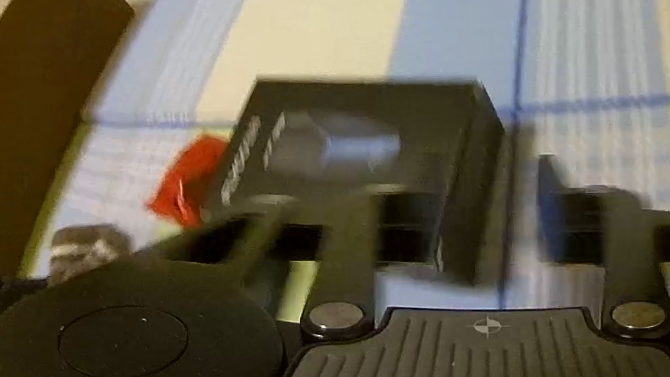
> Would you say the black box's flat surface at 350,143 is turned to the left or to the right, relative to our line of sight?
to the left
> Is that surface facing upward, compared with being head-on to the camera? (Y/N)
Y
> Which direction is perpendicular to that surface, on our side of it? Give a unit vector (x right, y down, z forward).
x=-0.50, y=-0.40, z=-0.77
